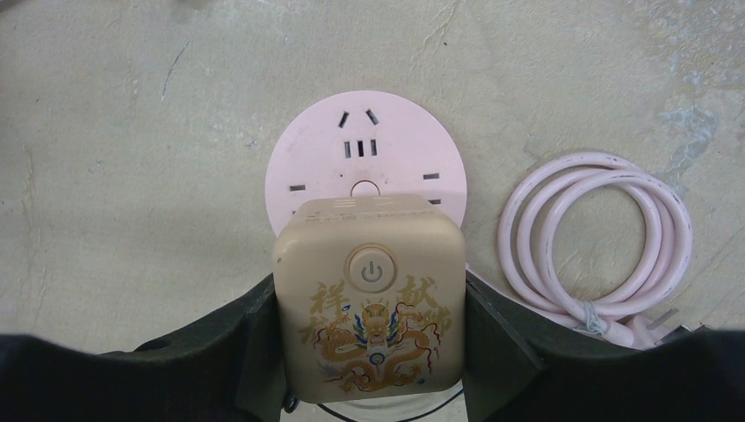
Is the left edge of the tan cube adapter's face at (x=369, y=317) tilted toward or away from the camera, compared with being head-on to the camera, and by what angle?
Toward by 1 degree
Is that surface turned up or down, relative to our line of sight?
Down
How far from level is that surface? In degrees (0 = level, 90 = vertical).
4 degrees
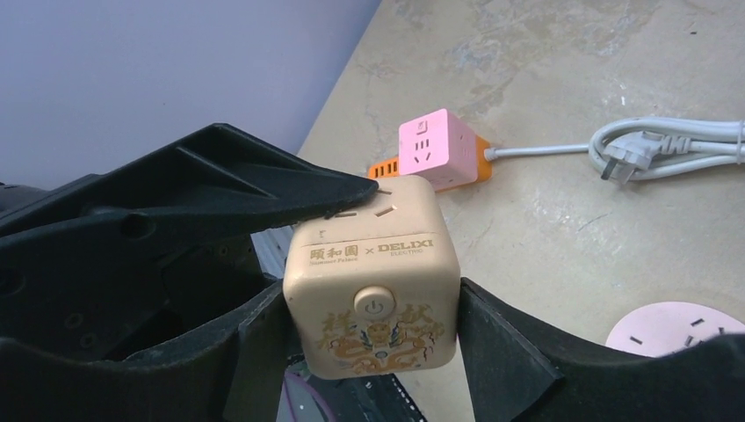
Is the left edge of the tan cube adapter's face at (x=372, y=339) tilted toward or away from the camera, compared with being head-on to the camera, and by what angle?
Toward by 3 degrees
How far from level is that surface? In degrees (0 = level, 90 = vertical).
60 degrees
